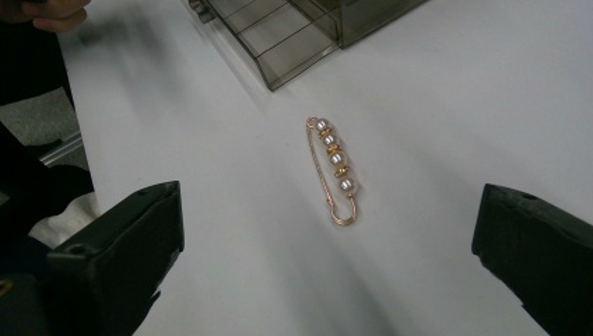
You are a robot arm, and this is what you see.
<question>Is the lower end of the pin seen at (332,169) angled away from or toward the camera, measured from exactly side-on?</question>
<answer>Toward.</answer>
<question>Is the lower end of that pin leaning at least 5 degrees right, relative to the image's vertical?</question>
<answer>Yes.</answer>
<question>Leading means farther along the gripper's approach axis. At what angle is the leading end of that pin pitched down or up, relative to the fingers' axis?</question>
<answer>44 degrees up.</answer>
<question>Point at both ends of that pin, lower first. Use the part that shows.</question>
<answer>(351,223) and (314,116)</answer>
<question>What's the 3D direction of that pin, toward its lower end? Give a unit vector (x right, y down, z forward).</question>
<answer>[0.24, 0.85, -0.47]</answer>
